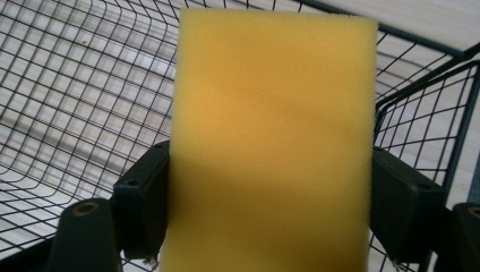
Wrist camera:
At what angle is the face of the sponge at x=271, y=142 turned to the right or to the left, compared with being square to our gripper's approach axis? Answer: Left by 1°.
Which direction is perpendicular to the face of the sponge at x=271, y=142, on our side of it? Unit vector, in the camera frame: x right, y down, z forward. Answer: (-0.01, -0.01, -1.00)
